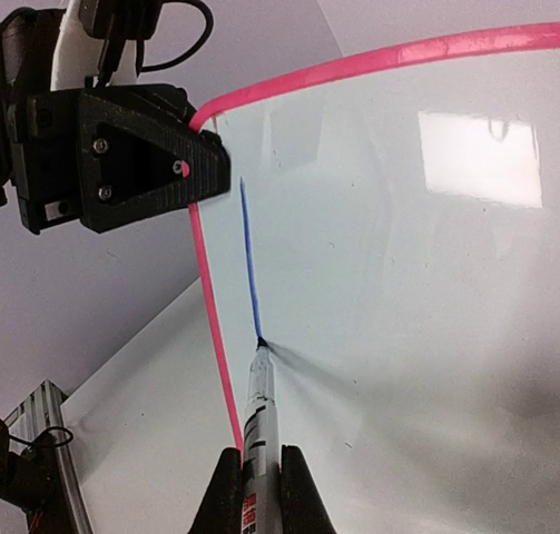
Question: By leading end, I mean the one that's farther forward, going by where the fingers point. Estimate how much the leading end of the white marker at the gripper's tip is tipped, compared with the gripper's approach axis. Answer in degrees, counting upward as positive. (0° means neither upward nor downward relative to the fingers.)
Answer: -9

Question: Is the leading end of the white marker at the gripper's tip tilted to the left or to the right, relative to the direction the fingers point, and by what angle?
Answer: 0 degrees.

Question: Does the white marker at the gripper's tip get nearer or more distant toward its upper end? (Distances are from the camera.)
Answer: More distant.

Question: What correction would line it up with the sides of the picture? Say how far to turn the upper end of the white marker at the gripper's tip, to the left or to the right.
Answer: 0 degrees.

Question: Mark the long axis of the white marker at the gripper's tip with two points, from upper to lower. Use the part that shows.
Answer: 261,338 and 261,533

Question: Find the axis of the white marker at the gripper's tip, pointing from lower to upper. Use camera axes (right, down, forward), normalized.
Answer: [-0.04, -0.29, 0.96]

